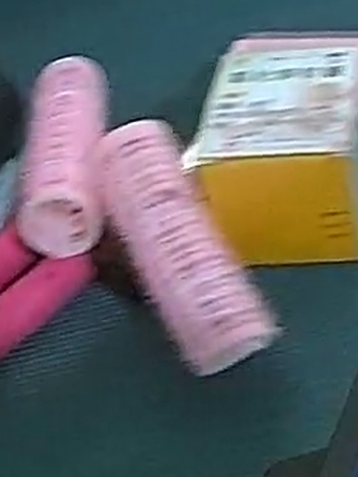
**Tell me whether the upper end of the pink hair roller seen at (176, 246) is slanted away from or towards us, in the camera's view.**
away

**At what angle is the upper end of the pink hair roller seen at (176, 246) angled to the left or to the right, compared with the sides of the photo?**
left by 26 degrees

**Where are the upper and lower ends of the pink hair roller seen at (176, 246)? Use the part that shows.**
(121, 126) and (237, 364)

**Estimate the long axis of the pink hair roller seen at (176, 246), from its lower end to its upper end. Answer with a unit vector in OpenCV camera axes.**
x=-0.42, y=-0.84, z=0.34

